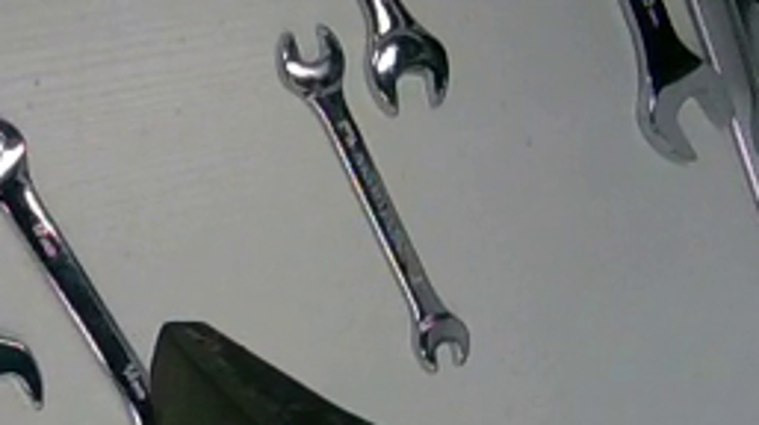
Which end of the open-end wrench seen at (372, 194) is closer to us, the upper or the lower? The upper end.
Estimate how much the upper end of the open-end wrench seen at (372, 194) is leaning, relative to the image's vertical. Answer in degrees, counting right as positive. -26
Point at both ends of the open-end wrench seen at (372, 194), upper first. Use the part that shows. (292, 30) and (455, 366)
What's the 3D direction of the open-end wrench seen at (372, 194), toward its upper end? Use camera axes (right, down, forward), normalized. [-0.40, -0.87, -0.28]
